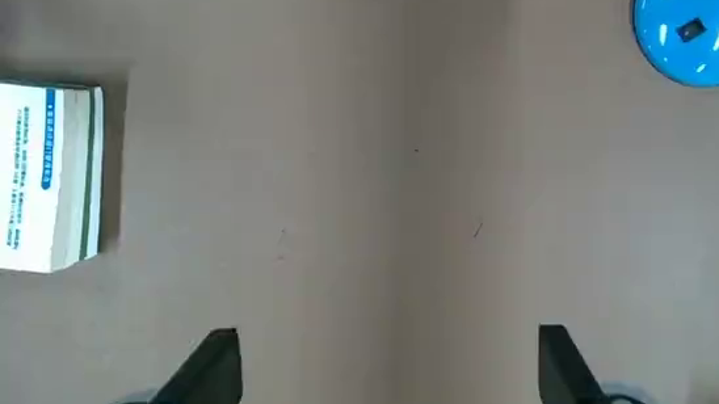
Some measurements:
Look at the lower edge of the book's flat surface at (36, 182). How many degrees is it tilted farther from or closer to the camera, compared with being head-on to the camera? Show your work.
Normal (right, down, forward): x=-0.04, y=0.12, z=-0.99
Result: 5° farther.
